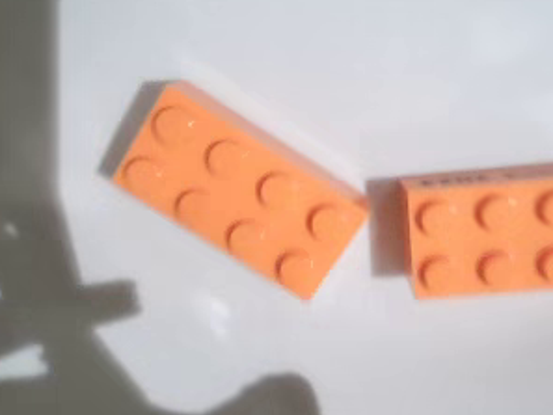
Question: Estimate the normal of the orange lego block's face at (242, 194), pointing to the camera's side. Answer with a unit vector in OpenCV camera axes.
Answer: (0.00, 0.07, -1.00)

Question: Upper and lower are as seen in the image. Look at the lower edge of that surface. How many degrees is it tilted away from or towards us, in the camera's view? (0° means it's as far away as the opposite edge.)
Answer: 3° away from us

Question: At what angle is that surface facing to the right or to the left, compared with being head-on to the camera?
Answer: 3° to the left

